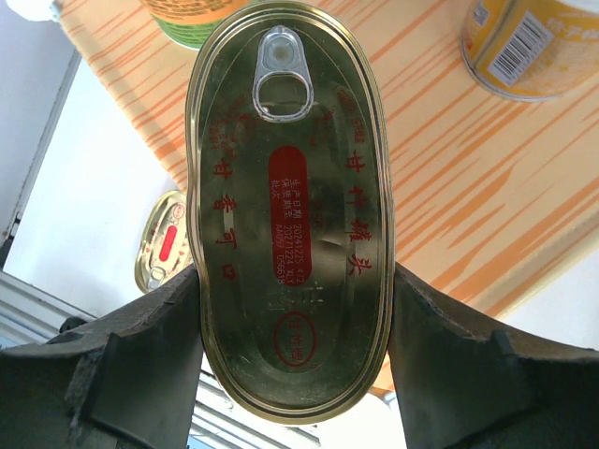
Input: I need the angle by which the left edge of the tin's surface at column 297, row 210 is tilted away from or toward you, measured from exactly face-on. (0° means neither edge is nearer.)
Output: 2° away.
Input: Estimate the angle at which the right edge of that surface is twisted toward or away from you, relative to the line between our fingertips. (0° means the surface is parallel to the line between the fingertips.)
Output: 1° toward.
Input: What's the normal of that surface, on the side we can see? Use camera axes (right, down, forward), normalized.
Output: (-0.02, 0.02, -1.00)
